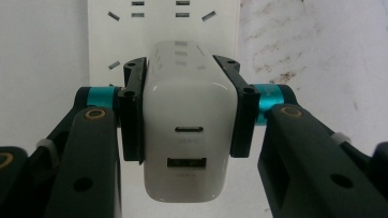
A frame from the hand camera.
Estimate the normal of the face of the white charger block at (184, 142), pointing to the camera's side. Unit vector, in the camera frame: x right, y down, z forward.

x=0.10, y=0.43, z=-0.90

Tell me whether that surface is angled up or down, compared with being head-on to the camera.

down

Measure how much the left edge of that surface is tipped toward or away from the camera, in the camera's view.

toward the camera by 4°

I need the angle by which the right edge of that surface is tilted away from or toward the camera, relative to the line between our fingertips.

toward the camera by 2°

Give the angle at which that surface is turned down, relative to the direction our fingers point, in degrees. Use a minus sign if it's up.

2

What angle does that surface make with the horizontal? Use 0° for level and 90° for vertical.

14°

